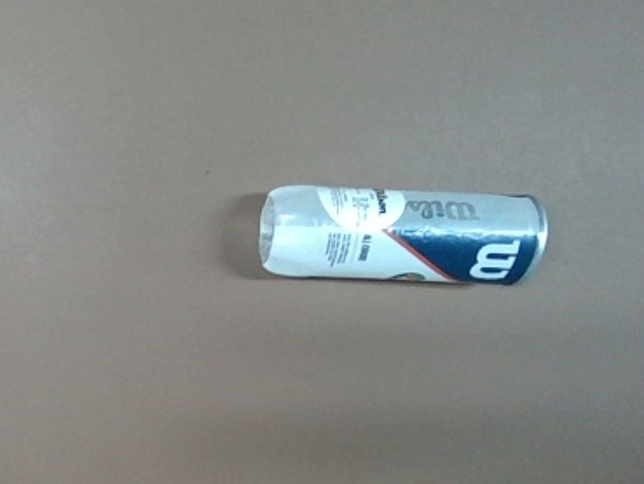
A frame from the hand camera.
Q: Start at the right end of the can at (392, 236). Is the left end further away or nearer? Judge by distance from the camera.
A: Nearer.
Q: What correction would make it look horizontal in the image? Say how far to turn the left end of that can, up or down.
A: Turn it 3° down.
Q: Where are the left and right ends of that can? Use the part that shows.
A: (259, 229) and (545, 244)
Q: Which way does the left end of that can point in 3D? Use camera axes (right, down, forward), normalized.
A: [-0.96, -0.08, -0.26]
